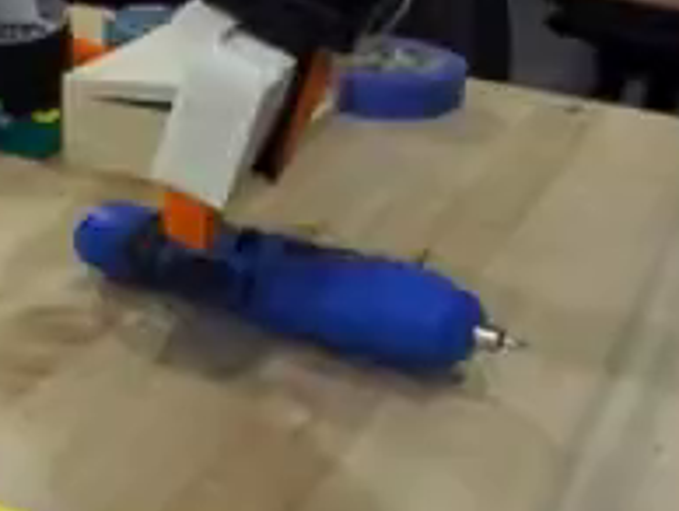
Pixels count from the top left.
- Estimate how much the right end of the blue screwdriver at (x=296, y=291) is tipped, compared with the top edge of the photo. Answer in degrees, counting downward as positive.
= 14
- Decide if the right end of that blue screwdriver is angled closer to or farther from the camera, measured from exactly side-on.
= Closer to the camera
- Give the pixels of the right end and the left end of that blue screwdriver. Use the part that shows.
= (x=519, y=345) and (x=74, y=237)
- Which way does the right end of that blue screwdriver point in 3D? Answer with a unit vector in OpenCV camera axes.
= x=0.91, y=0.21, z=-0.36
